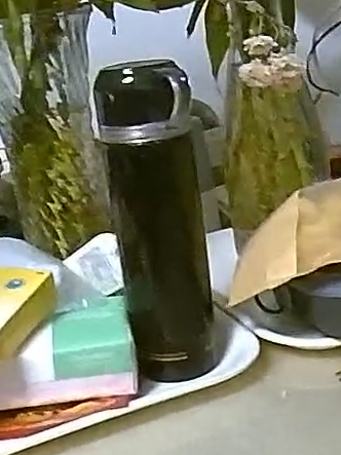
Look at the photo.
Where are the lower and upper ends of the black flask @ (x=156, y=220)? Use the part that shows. (x=177, y=381) and (x=135, y=62)
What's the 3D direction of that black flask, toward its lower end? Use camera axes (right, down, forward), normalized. x=0.11, y=0.95, z=0.28
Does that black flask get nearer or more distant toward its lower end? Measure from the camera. More distant.
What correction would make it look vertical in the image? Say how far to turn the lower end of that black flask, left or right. Turn it 7° left.
